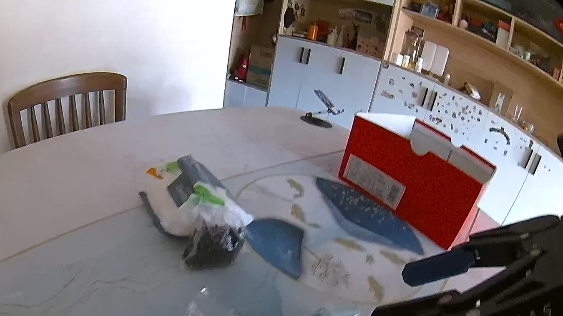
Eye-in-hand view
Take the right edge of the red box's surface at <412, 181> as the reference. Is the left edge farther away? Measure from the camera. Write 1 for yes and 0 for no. 1
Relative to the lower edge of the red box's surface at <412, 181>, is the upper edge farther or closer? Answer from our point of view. Closer.
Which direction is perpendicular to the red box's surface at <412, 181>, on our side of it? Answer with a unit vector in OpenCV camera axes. [-0.67, 0.14, -0.73]
